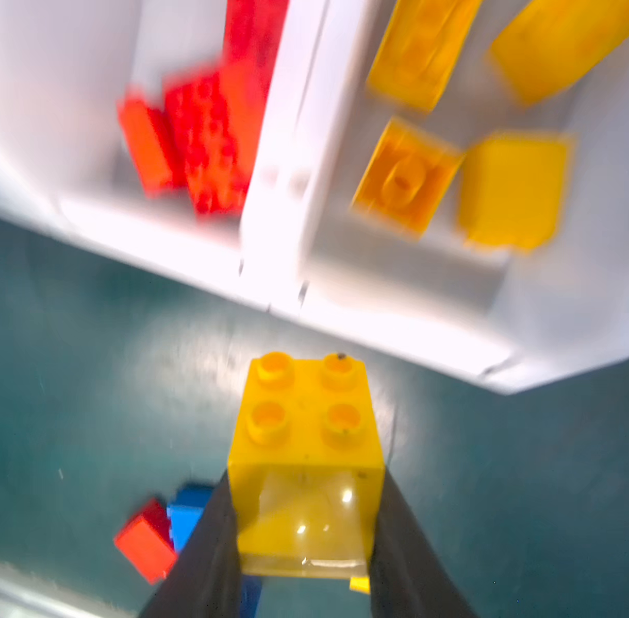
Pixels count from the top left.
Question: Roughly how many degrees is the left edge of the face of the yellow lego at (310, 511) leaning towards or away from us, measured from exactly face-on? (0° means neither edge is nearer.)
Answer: 1° towards

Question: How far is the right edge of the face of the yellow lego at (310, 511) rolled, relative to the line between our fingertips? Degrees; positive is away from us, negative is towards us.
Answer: -2

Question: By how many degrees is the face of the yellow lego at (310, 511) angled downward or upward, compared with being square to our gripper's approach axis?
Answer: 10° up

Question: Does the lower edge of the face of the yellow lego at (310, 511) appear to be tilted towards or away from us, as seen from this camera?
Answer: Away

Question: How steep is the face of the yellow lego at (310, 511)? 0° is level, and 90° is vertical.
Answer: 9°

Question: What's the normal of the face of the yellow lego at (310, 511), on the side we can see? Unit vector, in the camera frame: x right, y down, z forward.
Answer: x=0.04, y=0.34, z=-0.94

